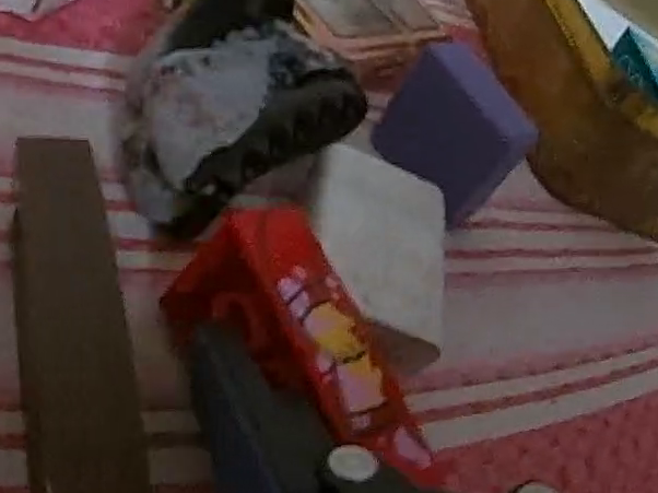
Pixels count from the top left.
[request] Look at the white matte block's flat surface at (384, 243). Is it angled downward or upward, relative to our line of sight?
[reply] Upward.
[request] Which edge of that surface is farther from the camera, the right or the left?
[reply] The right edge.
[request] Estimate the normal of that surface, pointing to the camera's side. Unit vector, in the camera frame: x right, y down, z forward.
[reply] [0.49, -0.51, -0.70]
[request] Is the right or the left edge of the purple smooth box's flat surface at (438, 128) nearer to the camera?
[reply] The right edge.
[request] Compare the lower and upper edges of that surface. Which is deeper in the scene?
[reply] The lower edge.
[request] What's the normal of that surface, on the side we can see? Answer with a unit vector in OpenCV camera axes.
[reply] [-0.70, 0.23, -0.68]
